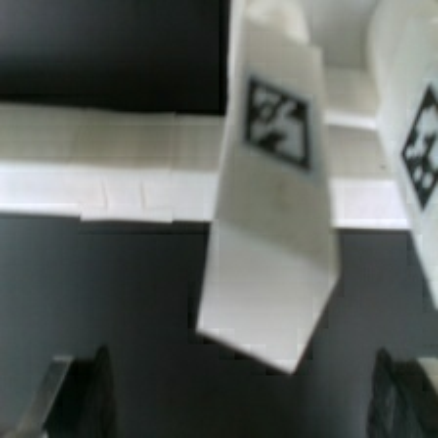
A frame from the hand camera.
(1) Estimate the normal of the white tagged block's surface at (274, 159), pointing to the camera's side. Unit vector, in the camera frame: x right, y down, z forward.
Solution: x=0.18, y=-0.66, z=-0.73
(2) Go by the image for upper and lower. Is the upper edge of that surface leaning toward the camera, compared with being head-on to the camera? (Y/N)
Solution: N
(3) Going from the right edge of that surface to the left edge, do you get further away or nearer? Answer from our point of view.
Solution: nearer
